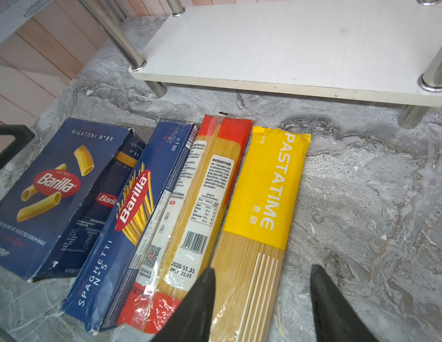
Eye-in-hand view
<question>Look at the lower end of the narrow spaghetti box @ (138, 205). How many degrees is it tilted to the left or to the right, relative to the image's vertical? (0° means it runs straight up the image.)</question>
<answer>26° to the left.</answer>
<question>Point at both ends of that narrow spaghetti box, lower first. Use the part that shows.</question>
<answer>(77, 330) and (182, 118)</answer>
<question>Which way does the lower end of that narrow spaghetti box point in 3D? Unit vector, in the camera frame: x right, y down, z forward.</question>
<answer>x=-0.33, y=0.89, z=-0.32</answer>
